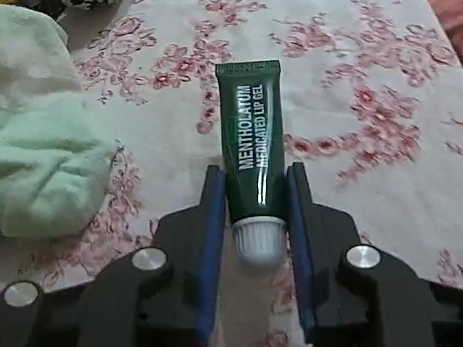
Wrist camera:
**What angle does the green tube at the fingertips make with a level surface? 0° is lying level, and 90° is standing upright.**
0°

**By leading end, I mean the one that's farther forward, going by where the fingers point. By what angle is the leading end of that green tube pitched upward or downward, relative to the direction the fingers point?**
32° upward

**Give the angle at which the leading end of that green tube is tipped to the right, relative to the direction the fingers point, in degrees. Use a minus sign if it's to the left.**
-5

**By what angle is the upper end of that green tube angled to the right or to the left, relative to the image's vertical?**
5° to the left

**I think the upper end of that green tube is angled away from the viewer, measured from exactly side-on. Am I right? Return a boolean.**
true

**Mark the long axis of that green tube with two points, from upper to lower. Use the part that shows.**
x=244, y=62 and x=261, y=265

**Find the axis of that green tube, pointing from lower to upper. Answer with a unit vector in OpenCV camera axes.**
[-0.04, -0.86, 0.51]

